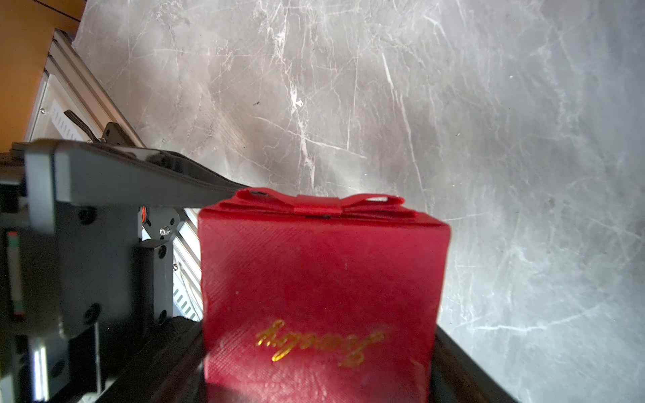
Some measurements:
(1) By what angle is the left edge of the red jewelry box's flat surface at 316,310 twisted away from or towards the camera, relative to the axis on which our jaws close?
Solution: away by 2°
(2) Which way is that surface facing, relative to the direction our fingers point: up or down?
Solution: up
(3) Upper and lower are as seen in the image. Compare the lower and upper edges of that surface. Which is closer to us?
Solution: upper
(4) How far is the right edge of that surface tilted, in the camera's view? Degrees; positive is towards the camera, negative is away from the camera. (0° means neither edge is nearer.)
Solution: 2
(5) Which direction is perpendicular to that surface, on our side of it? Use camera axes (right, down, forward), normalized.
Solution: [-0.01, 0.13, -0.99]
